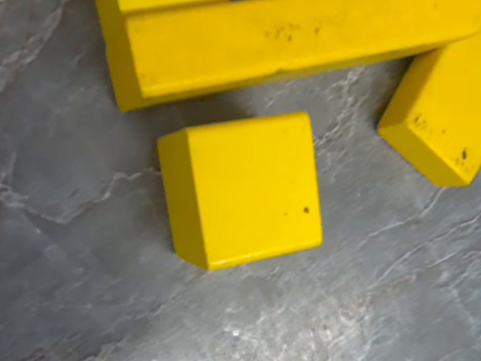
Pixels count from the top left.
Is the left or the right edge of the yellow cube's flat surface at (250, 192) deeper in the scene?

The right edge.

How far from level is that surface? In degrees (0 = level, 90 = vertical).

2°.

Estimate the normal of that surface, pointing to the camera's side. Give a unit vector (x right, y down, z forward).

x=0.38, y=-0.03, z=-0.92

